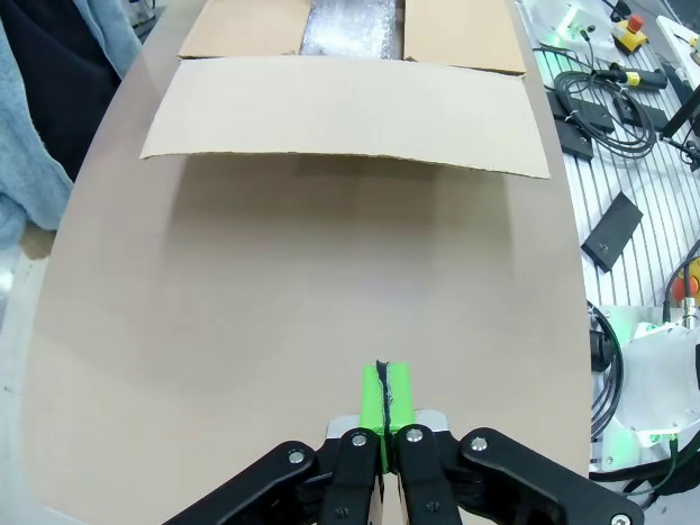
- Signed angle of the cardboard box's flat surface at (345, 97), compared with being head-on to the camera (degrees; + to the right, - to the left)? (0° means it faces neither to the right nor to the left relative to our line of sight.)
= 3
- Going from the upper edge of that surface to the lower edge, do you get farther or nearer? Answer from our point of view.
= Nearer.
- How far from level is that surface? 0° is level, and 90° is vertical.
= 6 degrees.
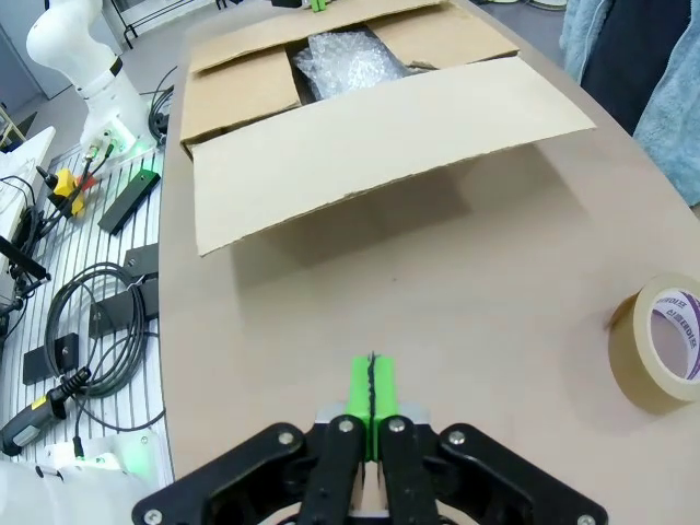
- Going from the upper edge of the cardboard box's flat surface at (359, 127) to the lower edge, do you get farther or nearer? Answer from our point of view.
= Nearer.
